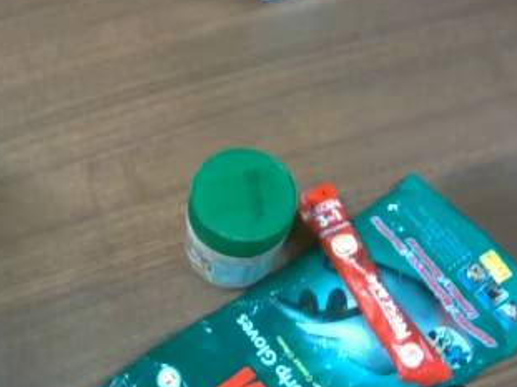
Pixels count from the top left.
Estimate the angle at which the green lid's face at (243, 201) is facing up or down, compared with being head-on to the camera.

up by 28°

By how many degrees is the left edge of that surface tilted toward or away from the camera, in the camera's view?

toward by 6°

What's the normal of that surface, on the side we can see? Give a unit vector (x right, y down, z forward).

x=0.12, y=-0.48, z=-0.87

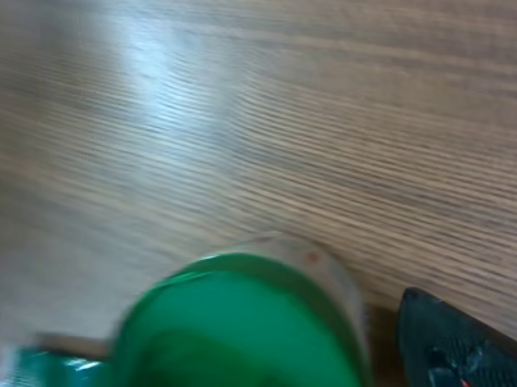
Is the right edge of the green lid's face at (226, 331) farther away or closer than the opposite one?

closer

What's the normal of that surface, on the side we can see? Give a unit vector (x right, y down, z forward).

x=-0.22, y=0.00, z=-0.97

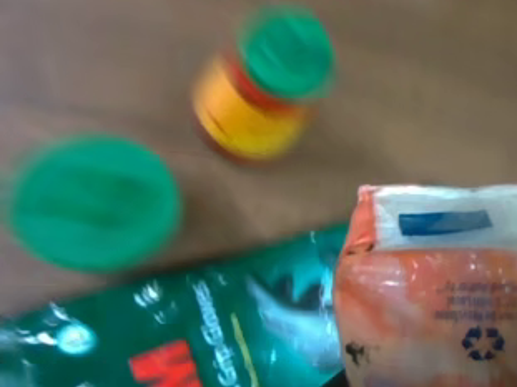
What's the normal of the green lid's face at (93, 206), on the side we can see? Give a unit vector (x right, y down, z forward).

x=0.14, y=-0.12, z=-0.98

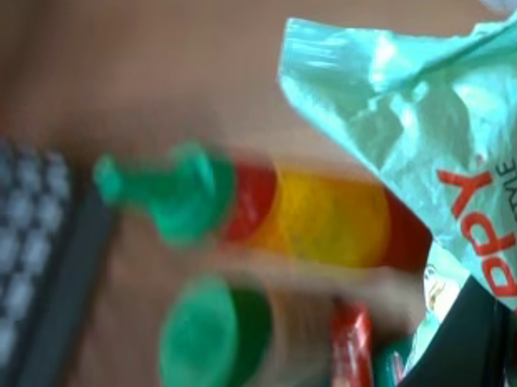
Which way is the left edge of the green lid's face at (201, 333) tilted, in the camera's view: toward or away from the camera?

away

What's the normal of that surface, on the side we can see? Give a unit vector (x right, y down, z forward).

x=-0.78, y=-0.18, z=-0.60

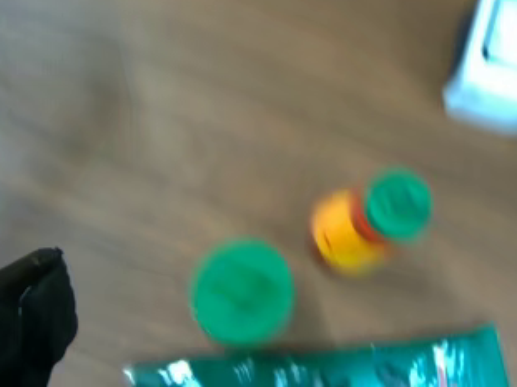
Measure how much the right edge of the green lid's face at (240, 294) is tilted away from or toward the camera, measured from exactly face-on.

away by 4°

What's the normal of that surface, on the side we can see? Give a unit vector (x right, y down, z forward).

x=0.10, y=-0.23, z=-0.97

